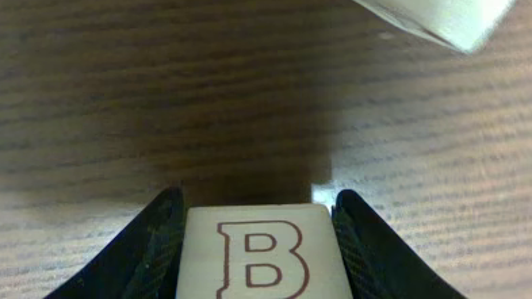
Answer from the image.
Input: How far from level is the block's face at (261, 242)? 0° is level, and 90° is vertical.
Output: 81°
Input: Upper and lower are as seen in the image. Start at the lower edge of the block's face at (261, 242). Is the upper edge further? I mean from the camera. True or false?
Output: true
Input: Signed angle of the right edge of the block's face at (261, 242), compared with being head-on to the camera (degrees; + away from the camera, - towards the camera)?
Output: 1
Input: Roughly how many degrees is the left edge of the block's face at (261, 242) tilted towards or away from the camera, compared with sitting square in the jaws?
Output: 0°
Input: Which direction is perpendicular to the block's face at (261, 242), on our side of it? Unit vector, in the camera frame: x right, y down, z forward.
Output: [0.02, -0.82, -0.58]
